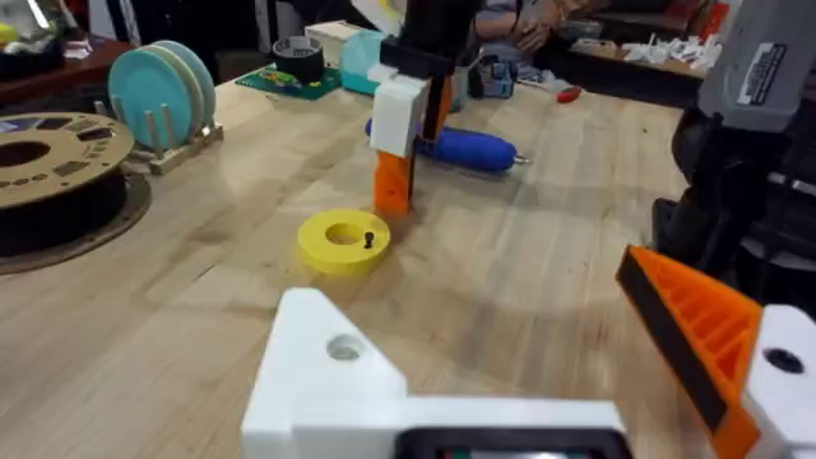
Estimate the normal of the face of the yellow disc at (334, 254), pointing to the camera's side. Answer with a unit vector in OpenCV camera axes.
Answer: x=0.07, y=-0.81, z=-0.59
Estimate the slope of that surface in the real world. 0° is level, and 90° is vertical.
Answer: 1 degree
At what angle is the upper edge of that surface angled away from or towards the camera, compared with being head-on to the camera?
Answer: Away by 51 degrees
